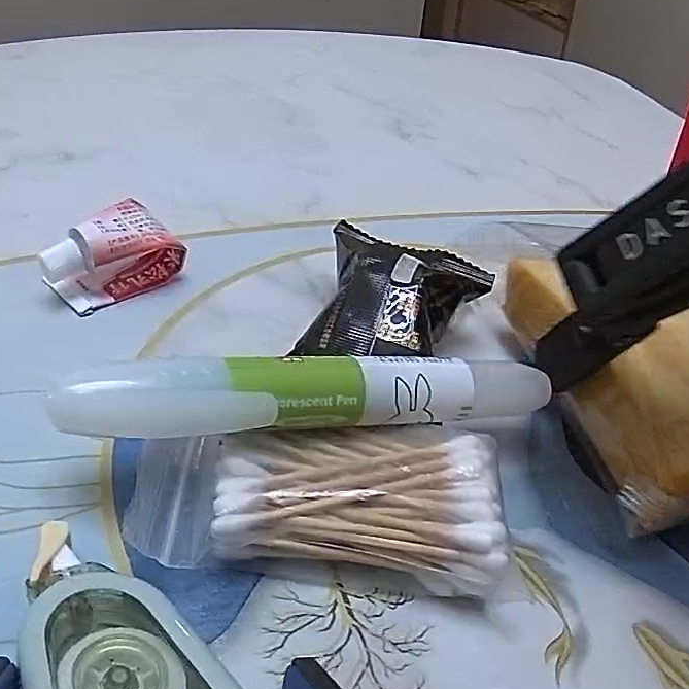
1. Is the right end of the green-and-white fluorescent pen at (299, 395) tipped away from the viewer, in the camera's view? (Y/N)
Y
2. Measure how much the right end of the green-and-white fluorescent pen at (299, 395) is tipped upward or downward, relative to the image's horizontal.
2 degrees upward
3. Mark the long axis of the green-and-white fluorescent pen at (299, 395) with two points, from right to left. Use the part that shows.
(550, 391) and (46, 406)
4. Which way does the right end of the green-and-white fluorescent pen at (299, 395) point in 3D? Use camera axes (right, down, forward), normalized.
x=0.88, y=0.00, z=0.47
